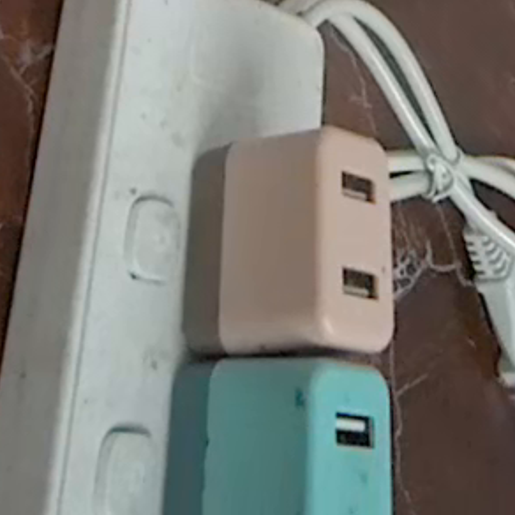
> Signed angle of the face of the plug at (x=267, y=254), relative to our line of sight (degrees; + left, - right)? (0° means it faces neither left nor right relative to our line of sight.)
43
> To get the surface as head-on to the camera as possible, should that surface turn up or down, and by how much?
turn it 12 degrees down
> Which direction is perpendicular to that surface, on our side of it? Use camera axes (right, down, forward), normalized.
(-0.67, -0.16, -0.72)
